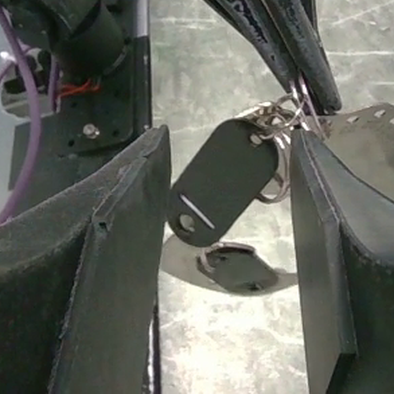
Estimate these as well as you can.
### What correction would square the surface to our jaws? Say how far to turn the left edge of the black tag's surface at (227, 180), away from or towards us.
0°.

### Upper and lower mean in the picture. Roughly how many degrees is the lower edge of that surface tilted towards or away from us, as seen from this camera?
20° away.

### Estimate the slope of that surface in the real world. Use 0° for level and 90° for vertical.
47°.

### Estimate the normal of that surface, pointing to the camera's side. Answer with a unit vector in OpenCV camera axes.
(-0.11, 0.37, -0.92)

